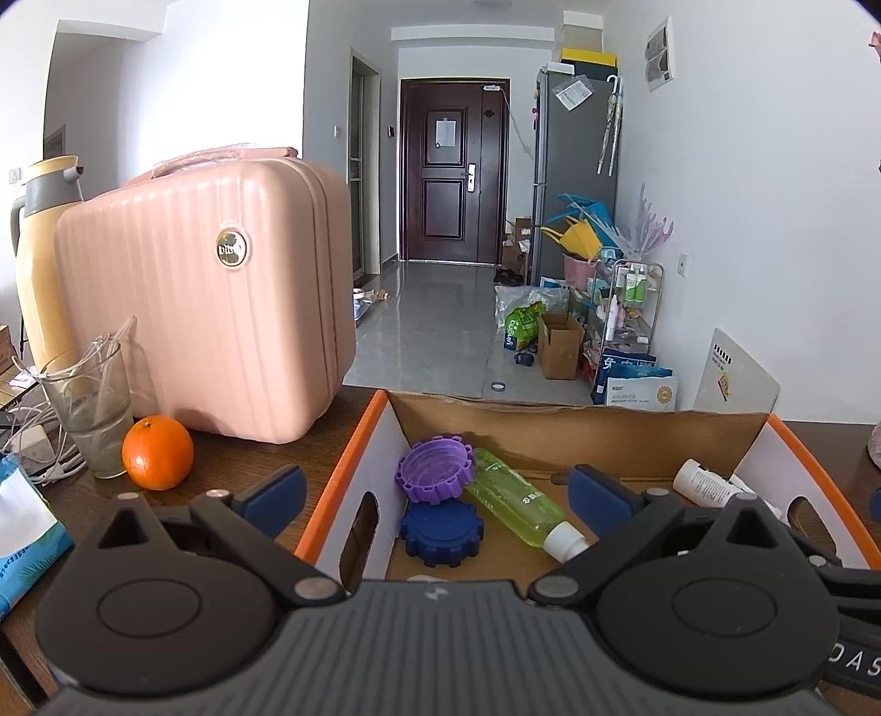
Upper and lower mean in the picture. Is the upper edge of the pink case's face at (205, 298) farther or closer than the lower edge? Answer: closer
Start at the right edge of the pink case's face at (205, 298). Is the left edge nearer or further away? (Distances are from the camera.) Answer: further away
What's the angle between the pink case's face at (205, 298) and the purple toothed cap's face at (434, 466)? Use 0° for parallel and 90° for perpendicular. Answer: 85 degrees
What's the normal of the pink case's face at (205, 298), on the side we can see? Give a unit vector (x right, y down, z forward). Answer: x=-0.09, y=0.44, z=-0.90
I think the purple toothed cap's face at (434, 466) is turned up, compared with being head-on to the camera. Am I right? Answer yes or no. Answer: yes
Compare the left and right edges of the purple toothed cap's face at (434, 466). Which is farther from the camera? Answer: the left edge
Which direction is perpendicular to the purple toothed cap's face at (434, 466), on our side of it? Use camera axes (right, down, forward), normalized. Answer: x=-0.30, y=-0.83, z=-0.47
